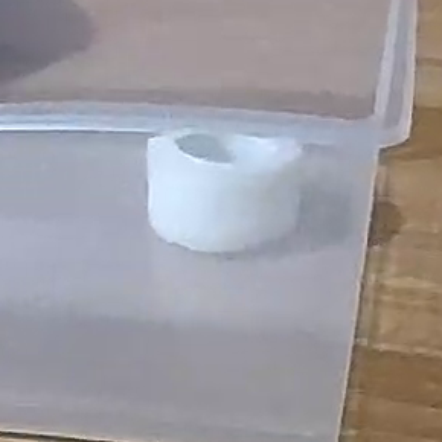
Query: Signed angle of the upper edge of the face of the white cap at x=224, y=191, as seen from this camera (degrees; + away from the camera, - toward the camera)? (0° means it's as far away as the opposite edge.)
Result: -32
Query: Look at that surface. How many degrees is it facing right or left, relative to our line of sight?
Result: 11° left.
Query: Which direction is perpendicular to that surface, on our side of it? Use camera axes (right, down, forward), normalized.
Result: (-0.17, 0.55, -0.82)
